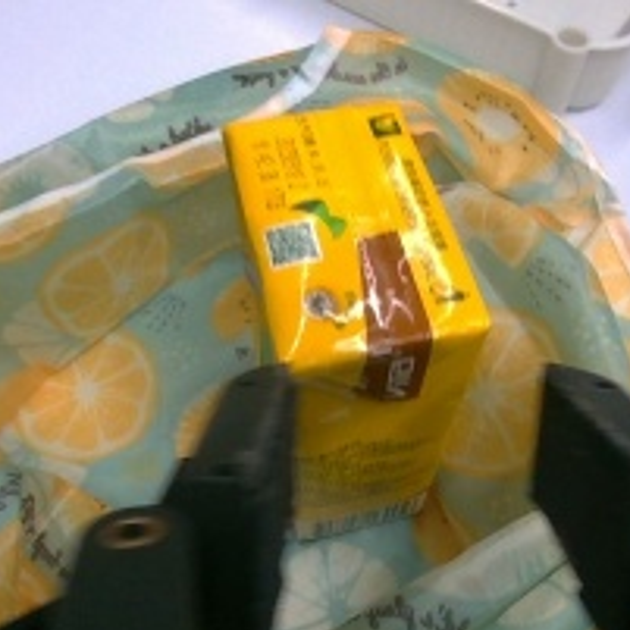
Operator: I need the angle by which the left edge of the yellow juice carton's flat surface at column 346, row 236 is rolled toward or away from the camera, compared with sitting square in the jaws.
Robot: toward the camera by 3 degrees
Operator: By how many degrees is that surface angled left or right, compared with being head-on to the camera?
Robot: right by 3 degrees
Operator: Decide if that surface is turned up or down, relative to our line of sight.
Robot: up
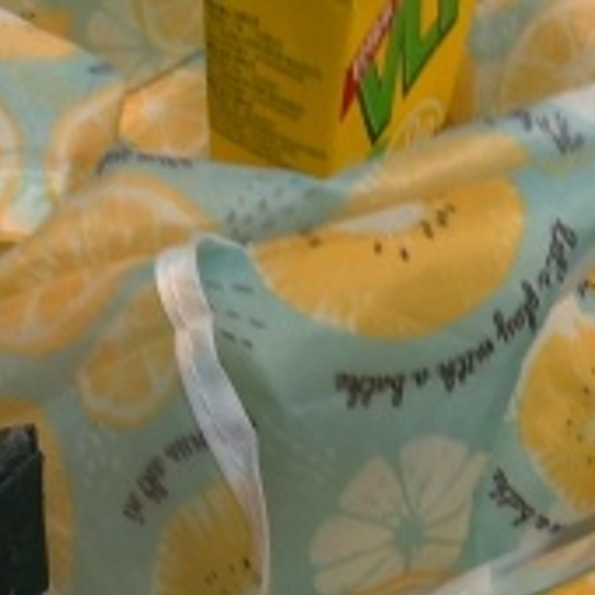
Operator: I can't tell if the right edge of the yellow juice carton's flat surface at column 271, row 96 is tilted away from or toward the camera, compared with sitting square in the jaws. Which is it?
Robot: toward the camera
